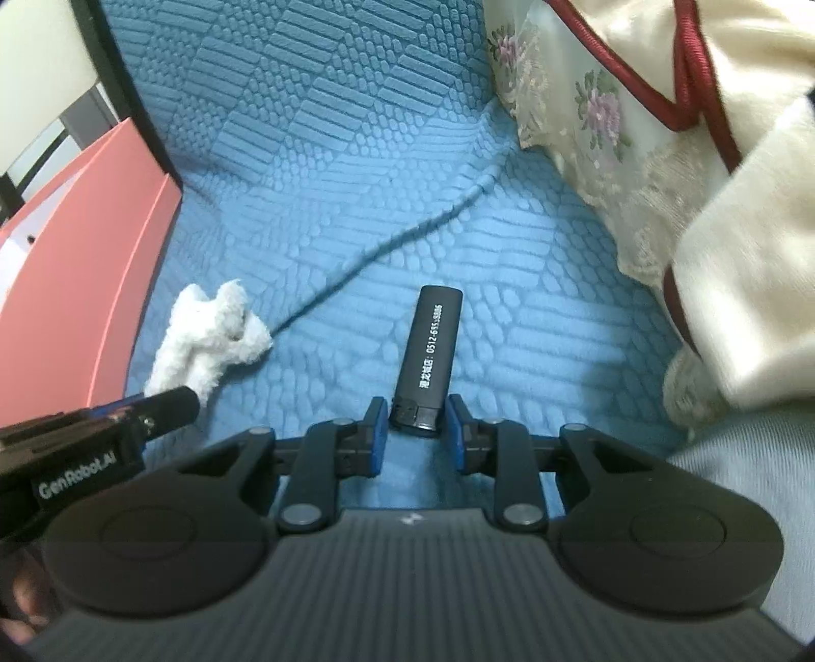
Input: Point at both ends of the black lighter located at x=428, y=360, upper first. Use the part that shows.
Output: x=442, y=285 and x=415, y=434
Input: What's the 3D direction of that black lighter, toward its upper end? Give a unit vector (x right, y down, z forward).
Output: x=0.19, y=-0.82, z=0.53
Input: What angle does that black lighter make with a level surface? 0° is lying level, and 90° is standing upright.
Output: 4 deg
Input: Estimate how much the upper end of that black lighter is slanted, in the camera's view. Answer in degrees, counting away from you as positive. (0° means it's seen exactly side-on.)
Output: 30
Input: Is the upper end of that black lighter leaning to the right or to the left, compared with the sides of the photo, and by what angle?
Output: 10 deg to the right
